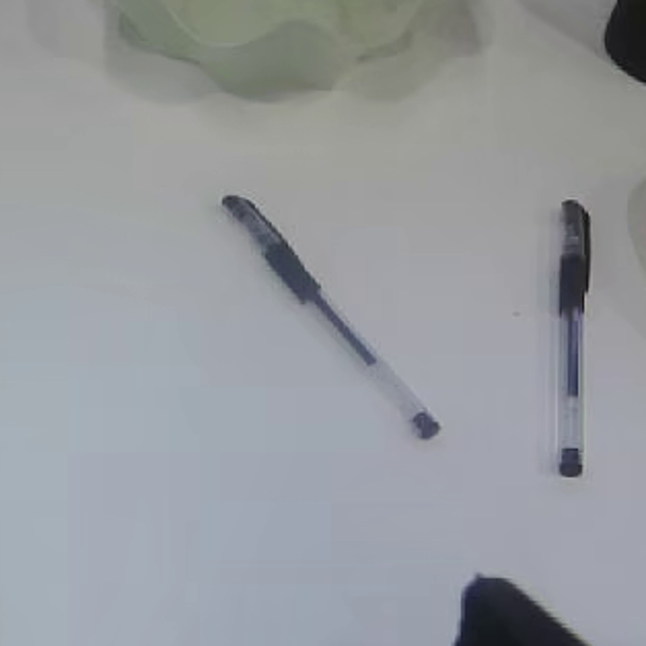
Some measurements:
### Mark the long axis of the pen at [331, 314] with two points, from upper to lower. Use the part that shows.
[227, 196] and [435, 434]

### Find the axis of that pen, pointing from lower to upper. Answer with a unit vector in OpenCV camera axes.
(-0.59, -0.69, 0.41)

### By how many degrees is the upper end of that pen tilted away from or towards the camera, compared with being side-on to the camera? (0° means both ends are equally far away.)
Away from the camera by 25°

